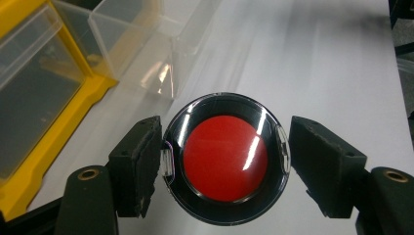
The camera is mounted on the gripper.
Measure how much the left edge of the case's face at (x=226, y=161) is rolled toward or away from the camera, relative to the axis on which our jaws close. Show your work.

Normal (right, down, forward): x=0.02, y=-0.22, z=-0.98
Line between the fingertips: x=1.00, y=0.00, z=0.00
Result: 1° toward the camera

